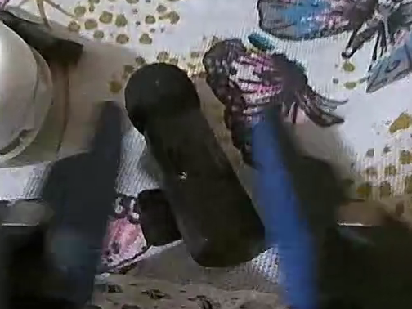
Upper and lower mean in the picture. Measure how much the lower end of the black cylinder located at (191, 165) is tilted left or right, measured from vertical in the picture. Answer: 25° right
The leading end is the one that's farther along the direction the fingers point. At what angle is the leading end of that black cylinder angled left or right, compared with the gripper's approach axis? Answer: 19° left
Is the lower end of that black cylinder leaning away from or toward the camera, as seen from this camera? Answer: toward the camera
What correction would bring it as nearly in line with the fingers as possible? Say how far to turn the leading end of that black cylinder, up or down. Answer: turn it 15° down
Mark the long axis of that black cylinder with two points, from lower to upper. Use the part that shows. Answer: (238, 265) and (146, 64)
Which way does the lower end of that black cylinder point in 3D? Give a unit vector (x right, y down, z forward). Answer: x=0.34, y=0.70, z=-0.62
